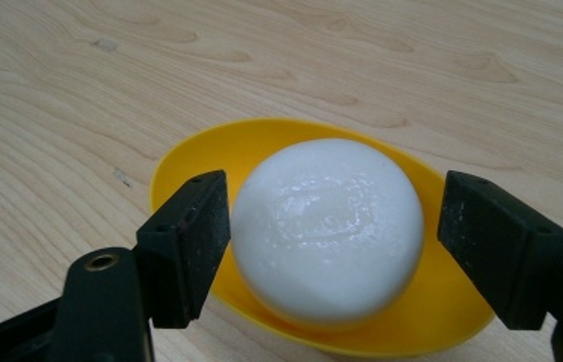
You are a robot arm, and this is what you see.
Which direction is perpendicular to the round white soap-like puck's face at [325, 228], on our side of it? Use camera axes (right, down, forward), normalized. (-0.17, -0.46, -0.87)
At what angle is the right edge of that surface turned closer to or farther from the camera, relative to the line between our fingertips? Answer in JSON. {"direction": "closer", "degrees": 6}
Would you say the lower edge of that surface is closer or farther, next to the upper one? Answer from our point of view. Closer
